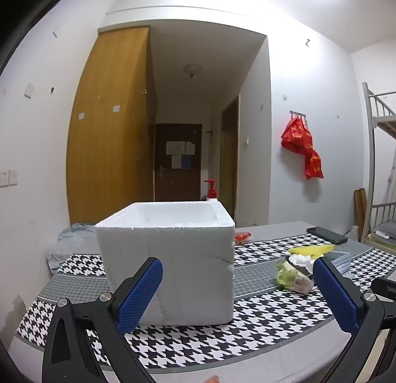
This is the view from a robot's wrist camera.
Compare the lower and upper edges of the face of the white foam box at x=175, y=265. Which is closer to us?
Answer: upper
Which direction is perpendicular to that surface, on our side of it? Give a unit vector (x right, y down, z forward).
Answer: [0.01, 0.11, -0.99]
